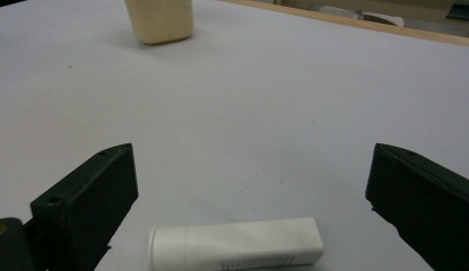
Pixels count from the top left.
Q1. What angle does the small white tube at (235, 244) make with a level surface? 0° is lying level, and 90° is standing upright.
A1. 4 degrees

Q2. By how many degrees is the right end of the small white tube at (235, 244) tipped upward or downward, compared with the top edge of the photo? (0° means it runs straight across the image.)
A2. 0 degrees

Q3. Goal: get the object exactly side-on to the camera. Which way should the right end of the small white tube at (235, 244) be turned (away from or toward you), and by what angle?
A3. turn it 4 degrees toward me

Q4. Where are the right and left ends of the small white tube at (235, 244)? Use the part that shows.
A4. (323, 243) and (149, 245)

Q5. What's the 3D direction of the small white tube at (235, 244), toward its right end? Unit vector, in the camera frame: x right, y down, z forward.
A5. [1.00, 0.01, 0.06]

